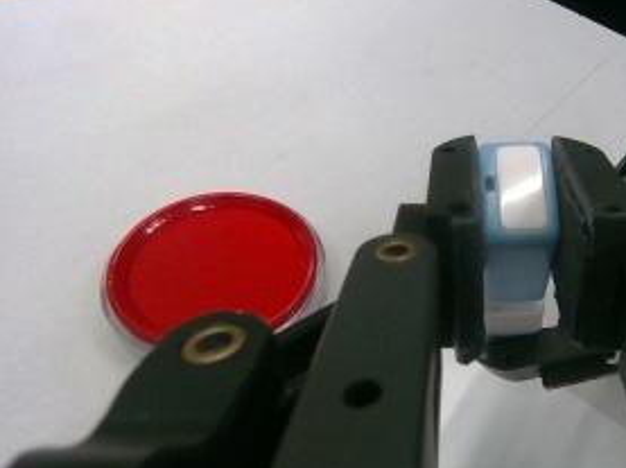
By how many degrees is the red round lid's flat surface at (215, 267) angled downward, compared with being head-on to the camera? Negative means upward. -36
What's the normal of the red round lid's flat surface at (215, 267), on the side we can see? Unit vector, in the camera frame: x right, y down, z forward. [-0.03, -0.63, -0.78]
